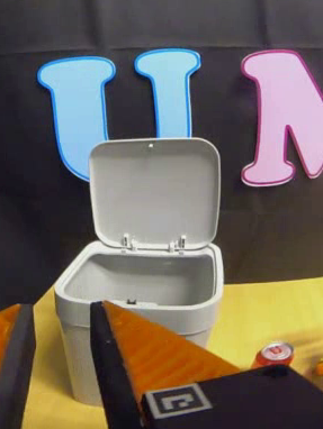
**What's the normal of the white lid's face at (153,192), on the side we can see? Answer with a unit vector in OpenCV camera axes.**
(-0.07, 0.50, -0.86)

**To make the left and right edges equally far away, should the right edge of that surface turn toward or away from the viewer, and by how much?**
turn it 6 degrees away from the viewer

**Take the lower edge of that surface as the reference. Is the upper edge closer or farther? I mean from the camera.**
closer

